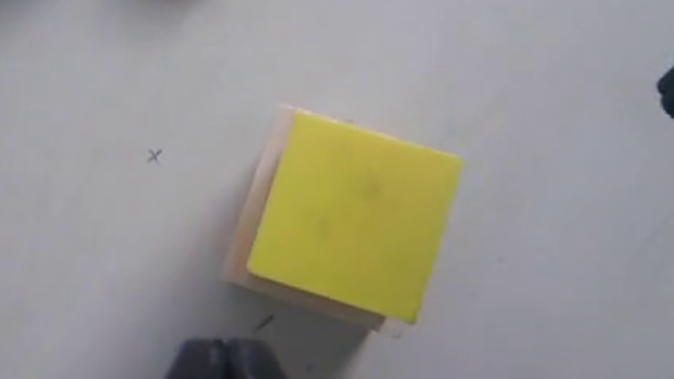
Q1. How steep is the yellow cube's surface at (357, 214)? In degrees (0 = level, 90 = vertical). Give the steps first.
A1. Normal (right, down, forward): [0.08, -0.14, -0.99]
Up: [0.09, -0.12, -0.99]
Result: 1°.

